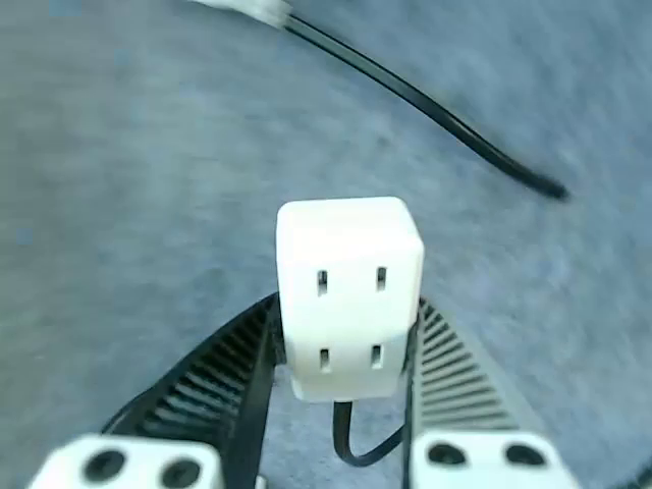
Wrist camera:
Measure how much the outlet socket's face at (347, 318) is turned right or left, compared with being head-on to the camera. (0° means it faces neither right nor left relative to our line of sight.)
right by 5 deg

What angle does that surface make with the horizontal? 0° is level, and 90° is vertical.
15 deg

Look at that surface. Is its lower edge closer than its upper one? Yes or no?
no

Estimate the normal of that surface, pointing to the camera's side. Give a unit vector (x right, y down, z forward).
(0.02, 0.54, -0.84)

